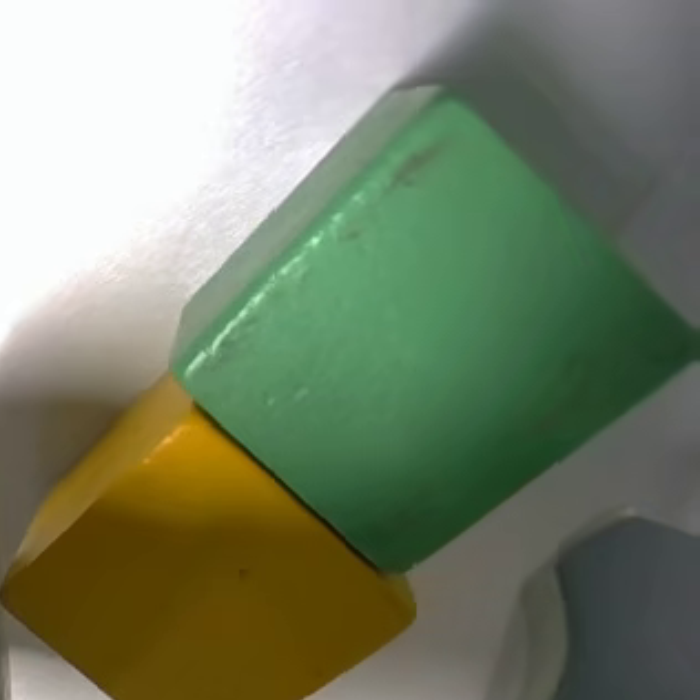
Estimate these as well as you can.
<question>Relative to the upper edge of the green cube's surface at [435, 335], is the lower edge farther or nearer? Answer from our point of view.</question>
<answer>Farther.</answer>
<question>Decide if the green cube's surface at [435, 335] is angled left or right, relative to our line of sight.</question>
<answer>Right.</answer>
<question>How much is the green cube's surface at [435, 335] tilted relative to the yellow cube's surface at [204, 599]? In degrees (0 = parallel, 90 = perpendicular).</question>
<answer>0 degrees.</answer>
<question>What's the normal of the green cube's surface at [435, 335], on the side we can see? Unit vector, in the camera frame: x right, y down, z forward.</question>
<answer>(0.10, 0.21, -0.97)</answer>
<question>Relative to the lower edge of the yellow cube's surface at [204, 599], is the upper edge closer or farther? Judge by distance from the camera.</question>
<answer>Closer.</answer>
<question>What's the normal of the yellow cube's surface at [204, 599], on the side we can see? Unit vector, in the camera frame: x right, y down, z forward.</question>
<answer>(0.10, 0.21, -0.97)</answer>
